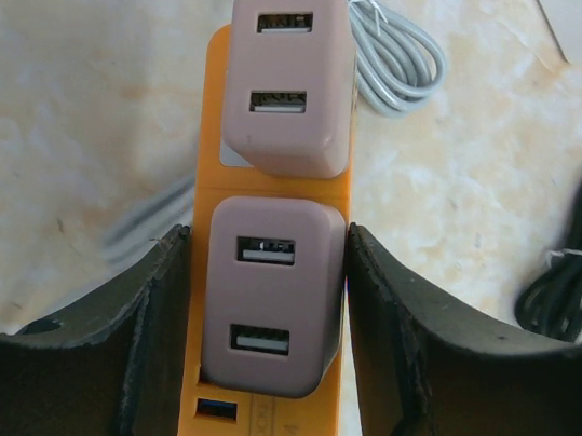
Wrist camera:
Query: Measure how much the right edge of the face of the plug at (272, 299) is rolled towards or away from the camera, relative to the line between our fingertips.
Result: Towards by 10°.
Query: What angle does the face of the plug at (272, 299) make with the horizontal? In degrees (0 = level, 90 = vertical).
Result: 33°.
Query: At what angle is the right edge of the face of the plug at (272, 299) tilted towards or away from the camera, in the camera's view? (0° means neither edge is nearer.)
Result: Towards by 10°.
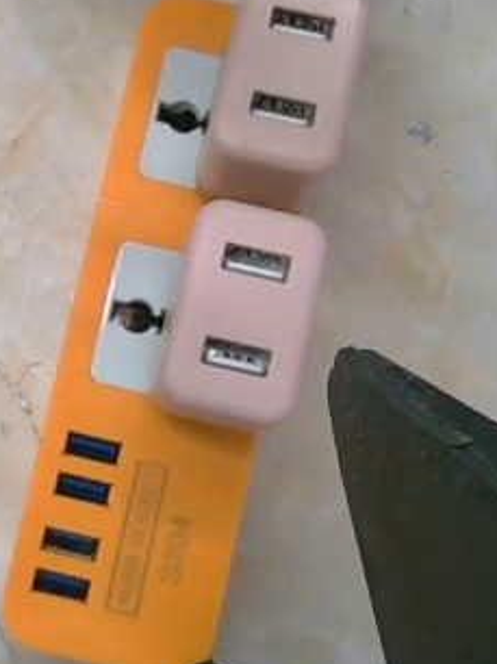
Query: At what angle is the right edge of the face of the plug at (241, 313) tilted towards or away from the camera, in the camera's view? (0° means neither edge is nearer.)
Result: Away by 6°.
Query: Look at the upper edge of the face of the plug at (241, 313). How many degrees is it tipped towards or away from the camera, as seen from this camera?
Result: Away by 8°.
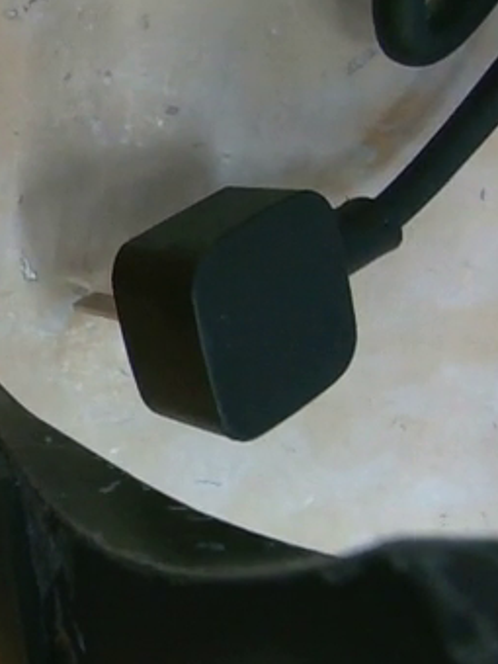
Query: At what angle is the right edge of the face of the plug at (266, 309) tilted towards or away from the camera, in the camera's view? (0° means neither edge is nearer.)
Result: Away by 48°.
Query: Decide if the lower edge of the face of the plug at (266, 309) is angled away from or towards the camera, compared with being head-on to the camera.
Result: Away.
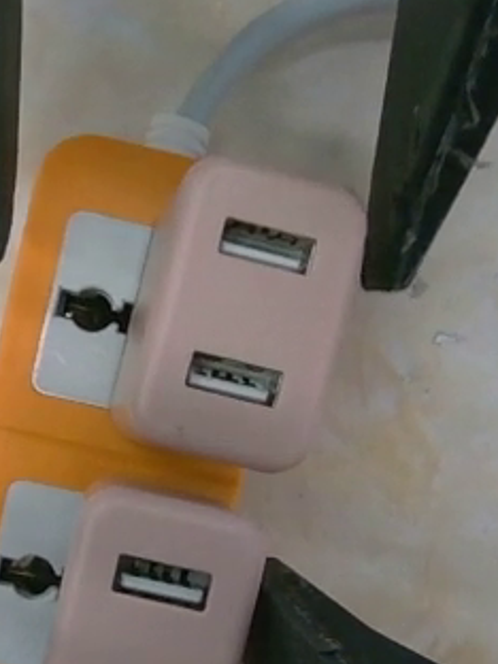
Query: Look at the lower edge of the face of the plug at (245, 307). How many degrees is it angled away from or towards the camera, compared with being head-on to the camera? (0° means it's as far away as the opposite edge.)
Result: Towards by 7°.
